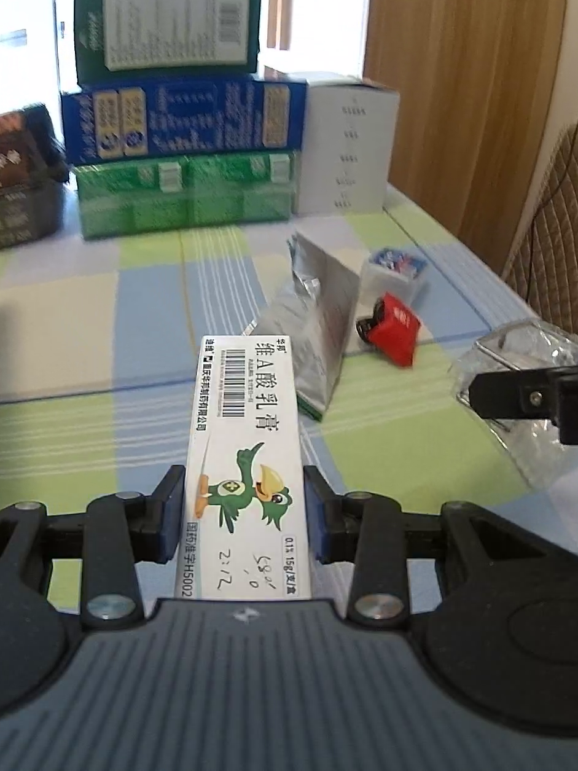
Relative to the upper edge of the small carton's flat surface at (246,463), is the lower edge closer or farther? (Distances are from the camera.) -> Closer
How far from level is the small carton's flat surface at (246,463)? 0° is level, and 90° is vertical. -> 4 degrees
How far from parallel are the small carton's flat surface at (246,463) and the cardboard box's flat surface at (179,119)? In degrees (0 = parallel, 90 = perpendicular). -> 89 degrees
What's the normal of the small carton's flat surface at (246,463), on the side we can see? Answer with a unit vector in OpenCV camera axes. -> [0.03, -0.69, -0.72]
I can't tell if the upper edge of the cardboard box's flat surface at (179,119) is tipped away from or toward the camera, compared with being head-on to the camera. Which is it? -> Toward the camera
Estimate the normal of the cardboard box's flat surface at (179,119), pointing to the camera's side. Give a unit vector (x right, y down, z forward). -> [0.28, 0.69, -0.66]
